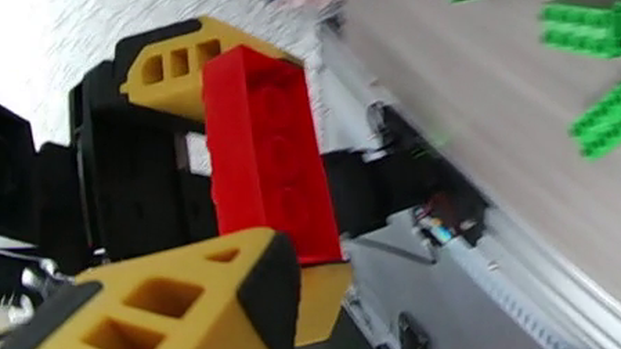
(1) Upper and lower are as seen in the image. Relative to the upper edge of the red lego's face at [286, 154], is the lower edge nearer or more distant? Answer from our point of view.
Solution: nearer
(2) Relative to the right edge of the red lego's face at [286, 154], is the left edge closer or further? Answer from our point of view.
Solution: closer
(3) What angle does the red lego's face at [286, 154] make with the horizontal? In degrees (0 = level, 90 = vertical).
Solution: 62°
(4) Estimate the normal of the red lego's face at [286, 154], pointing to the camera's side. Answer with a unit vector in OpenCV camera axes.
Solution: x=0.62, y=-0.29, z=-0.73
